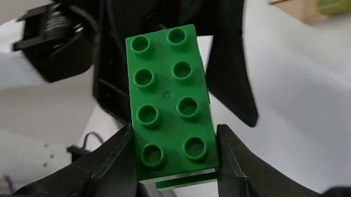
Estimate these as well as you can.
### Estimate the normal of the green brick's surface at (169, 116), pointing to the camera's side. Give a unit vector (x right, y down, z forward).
(-0.17, -0.36, -0.92)

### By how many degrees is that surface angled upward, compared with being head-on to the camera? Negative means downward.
18

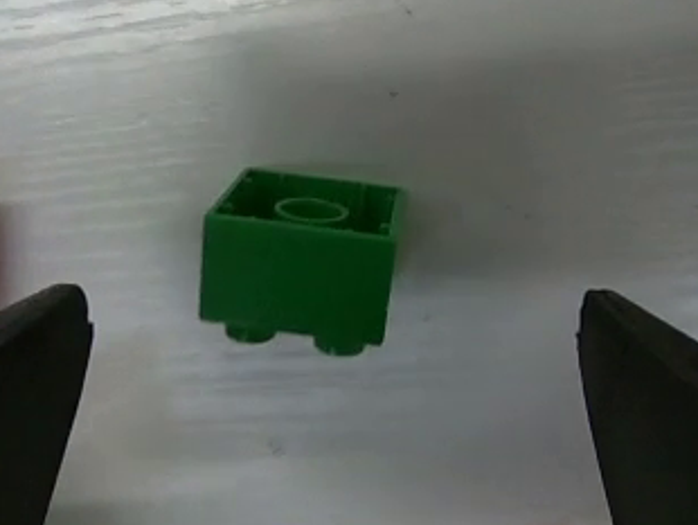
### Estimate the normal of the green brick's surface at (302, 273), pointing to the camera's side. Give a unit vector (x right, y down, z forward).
(-0.09, 0.31, -0.95)

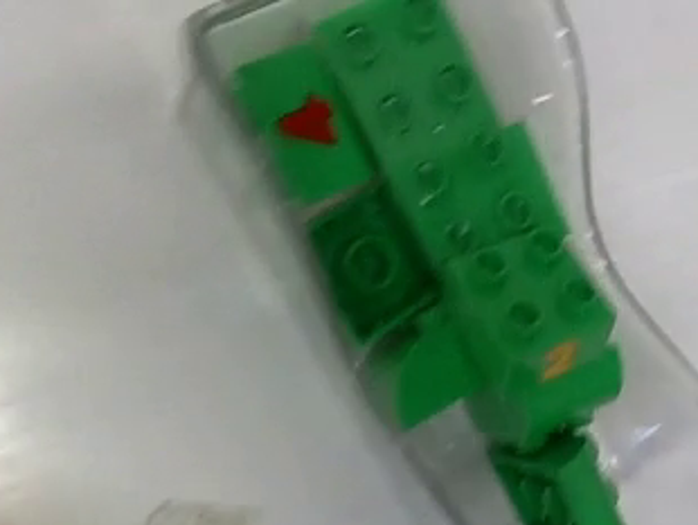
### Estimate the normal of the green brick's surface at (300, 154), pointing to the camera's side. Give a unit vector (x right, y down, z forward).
(0.16, -0.04, -0.99)

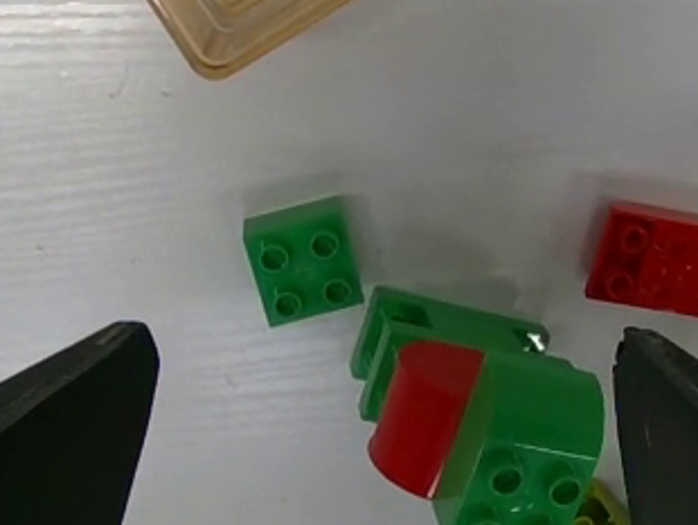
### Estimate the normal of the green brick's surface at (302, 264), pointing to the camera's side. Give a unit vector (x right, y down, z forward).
(0.10, 0.29, -0.95)

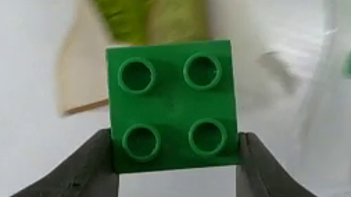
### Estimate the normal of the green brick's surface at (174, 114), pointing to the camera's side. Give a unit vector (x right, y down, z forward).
(-0.03, -0.04, -1.00)

